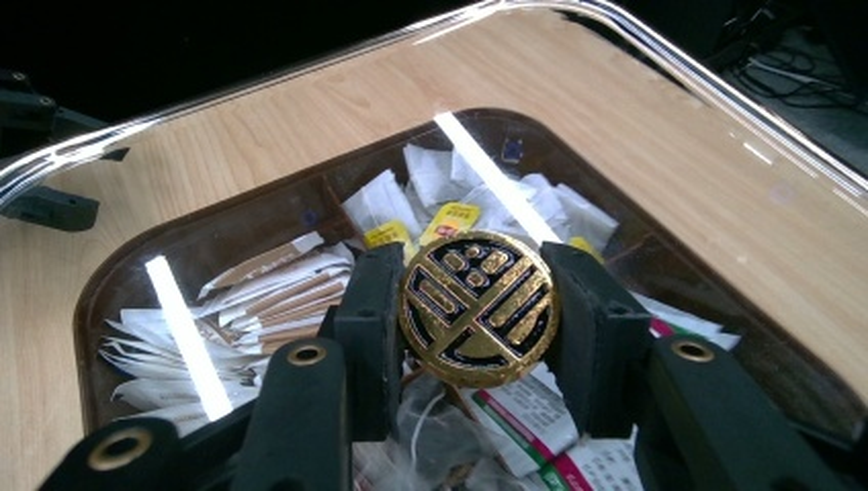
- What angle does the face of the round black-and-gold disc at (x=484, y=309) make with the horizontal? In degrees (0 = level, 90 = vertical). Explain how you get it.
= Normal (right, down, forward): x=-0.10, y=-0.50, z=-0.86
Up: x=-0.01, y=-0.61, z=-0.79
Result: 9°
